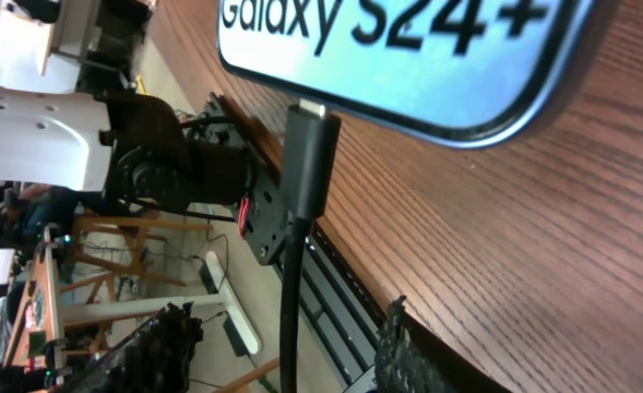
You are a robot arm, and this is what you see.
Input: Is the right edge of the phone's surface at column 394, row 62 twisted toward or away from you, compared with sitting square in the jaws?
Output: toward
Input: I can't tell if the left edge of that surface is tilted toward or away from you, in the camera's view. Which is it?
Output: away
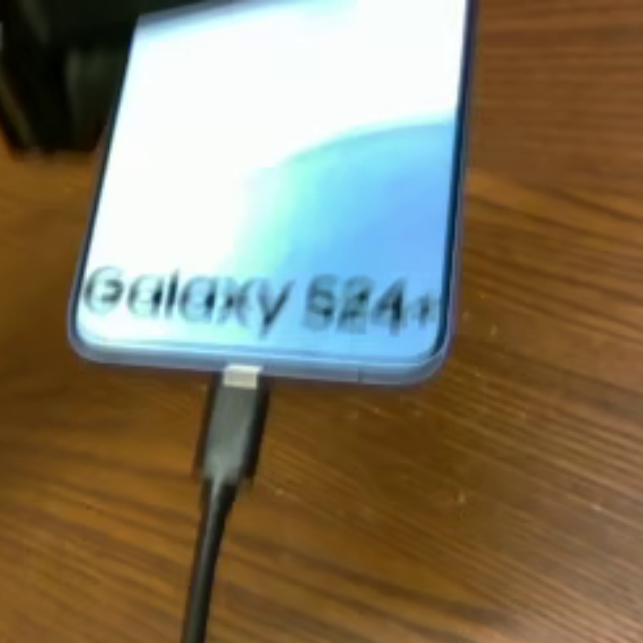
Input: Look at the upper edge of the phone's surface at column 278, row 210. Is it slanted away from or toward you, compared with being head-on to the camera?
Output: away
